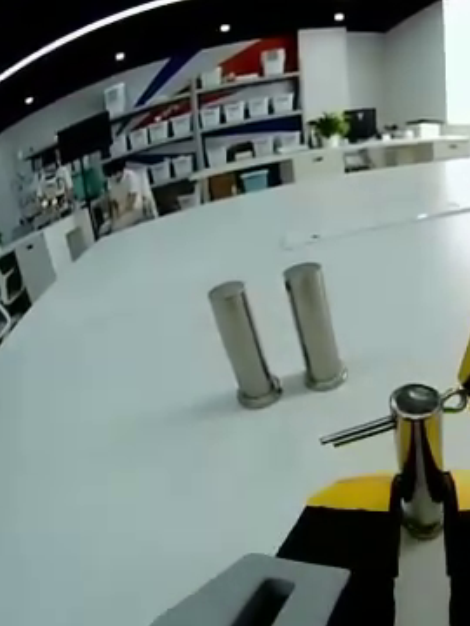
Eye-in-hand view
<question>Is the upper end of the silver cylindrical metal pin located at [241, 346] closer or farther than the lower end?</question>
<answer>closer</answer>
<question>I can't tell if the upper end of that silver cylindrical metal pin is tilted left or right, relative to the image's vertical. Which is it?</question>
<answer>left</answer>
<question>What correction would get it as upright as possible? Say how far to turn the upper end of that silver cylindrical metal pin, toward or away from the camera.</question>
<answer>turn it 1° toward the camera</answer>
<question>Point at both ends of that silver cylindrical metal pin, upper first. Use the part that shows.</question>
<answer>[222, 284] and [264, 407]</answer>
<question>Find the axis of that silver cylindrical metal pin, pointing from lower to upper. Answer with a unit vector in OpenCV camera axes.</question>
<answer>x=-0.28, y=-0.88, z=-0.39</answer>
